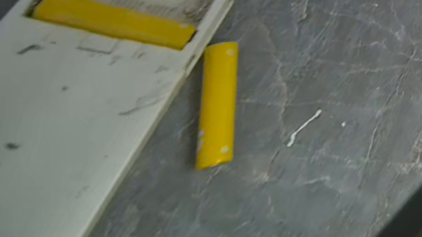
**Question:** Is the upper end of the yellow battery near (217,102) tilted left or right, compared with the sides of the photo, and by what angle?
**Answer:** 4° right

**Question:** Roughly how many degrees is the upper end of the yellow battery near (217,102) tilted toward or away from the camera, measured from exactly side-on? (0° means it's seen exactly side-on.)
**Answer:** 10° away

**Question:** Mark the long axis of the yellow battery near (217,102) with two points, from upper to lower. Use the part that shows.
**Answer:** (222,42) and (213,166)

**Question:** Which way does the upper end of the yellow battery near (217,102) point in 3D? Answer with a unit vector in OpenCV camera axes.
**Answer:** x=-0.08, y=-0.99, z=0.15

